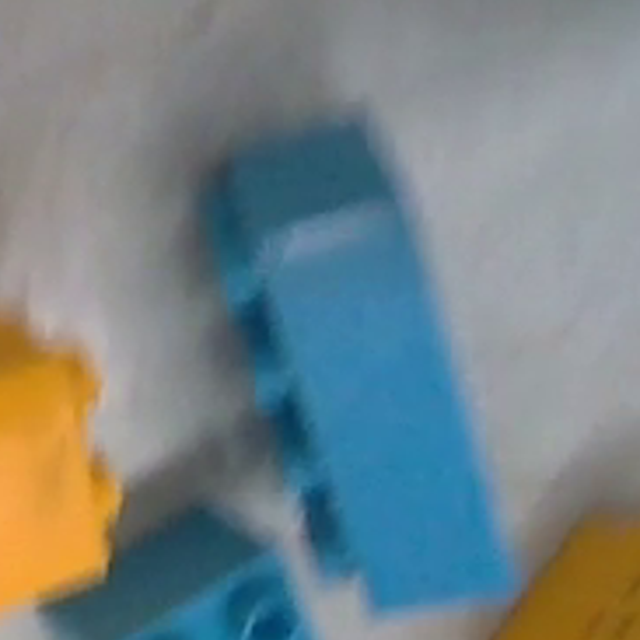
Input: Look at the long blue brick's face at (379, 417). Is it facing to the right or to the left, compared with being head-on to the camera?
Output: right
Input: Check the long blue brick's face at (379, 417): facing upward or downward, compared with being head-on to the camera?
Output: down
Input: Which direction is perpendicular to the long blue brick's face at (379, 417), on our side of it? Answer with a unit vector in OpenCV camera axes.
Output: x=0.17, y=0.45, z=-0.88
